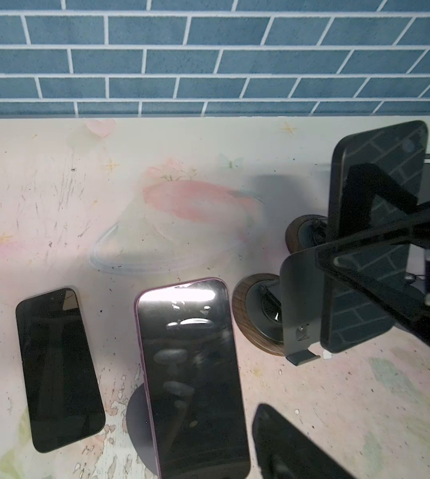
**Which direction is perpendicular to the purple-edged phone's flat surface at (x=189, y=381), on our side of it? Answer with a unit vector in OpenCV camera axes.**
(0.48, -0.06, -0.88)

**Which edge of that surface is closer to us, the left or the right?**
Left.

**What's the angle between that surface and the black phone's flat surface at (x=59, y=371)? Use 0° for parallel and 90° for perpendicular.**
31 degrees.

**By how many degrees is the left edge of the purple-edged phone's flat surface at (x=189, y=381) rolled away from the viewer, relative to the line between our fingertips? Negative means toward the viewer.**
-8

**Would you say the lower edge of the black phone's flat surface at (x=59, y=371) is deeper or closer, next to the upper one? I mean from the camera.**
Closer.

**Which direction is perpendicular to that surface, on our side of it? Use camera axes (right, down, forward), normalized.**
(0.30, -0.56, -0.77)

